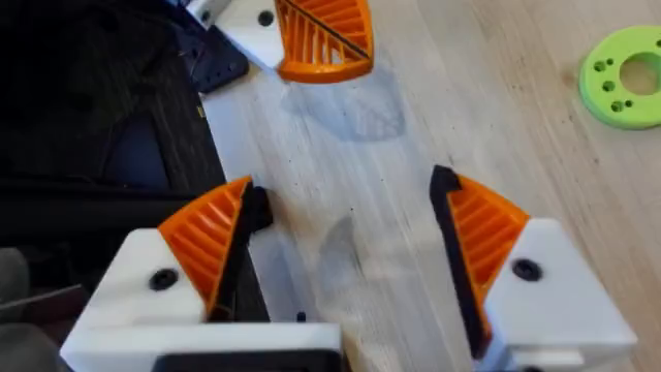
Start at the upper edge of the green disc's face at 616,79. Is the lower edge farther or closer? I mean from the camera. Closer.
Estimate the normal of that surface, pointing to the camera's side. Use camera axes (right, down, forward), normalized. (-0.30, -0.09, -0.95)
